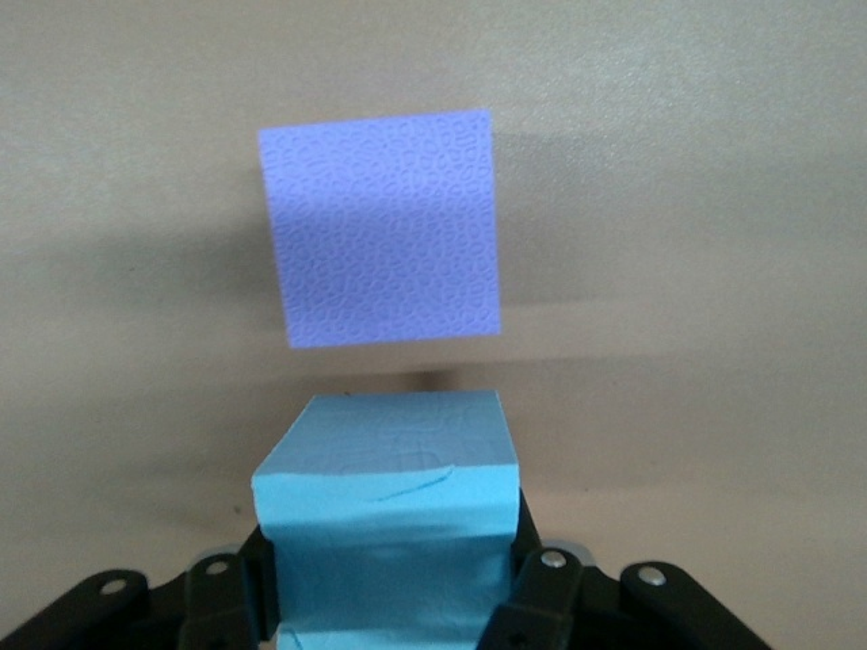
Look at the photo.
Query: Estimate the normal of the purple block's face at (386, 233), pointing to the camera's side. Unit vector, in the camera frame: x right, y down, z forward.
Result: x=-0.02, y=0.27, z=-0.96
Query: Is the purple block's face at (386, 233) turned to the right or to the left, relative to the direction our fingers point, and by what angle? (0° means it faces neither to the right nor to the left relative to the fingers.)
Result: 1° to the left
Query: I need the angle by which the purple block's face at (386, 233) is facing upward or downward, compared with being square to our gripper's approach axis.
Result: 9° downward
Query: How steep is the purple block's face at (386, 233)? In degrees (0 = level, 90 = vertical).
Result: 0°
